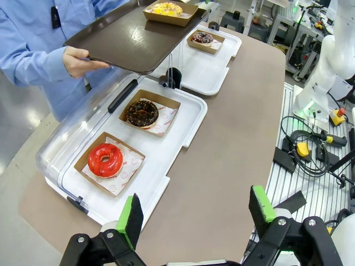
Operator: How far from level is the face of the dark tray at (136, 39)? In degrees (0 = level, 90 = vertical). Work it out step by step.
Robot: Normal (right, down, forward): (0.03, -0.54, -0.84)
Up: (0.08, -0.53, -0.84)
Result: 3°.
